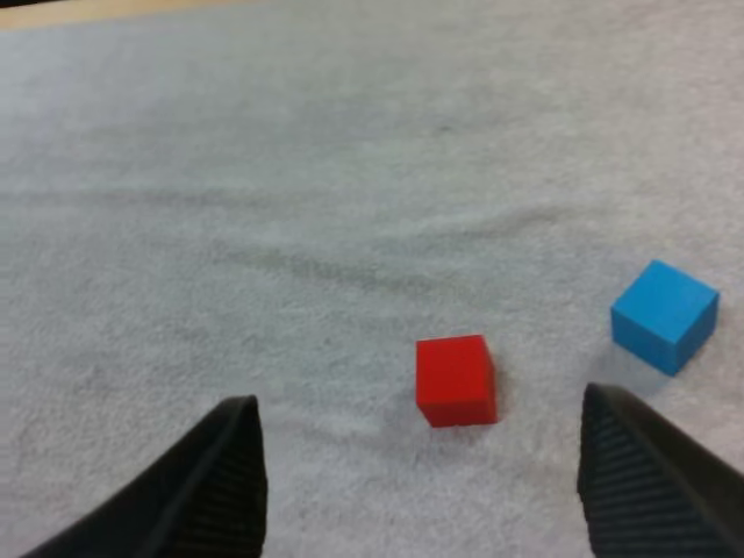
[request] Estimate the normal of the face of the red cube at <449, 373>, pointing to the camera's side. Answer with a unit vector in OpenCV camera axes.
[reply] [-0.31, -0.53, -0.79]
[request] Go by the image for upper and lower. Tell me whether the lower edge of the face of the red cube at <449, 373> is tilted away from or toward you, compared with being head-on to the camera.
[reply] Toward
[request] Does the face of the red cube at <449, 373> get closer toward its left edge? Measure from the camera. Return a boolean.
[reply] False
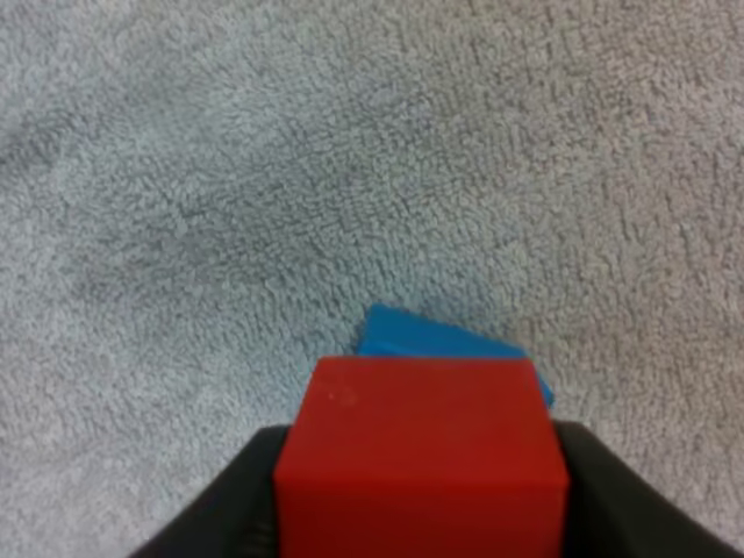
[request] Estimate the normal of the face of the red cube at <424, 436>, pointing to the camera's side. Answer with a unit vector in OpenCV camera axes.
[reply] [-0.02, -0.94, -0.33]
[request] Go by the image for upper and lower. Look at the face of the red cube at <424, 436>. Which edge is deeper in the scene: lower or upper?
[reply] Upper
